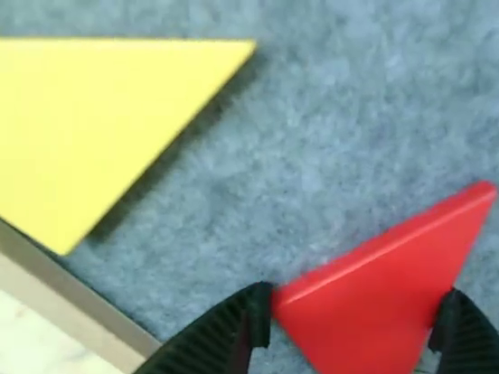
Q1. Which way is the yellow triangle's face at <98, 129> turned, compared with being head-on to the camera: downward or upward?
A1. downward

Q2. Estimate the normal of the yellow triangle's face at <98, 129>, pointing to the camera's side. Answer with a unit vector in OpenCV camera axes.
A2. x=-0.05, y=0.38, z=-0.92

